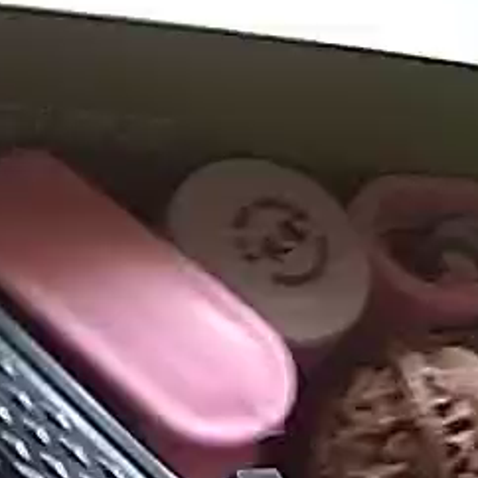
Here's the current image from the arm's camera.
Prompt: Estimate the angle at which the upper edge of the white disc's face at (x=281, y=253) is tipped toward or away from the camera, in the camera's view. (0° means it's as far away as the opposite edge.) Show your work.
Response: Normal (right, down, forward): x=0.39, y=-0.55, z=-0.74
Result: away from the camera by 36 degrees

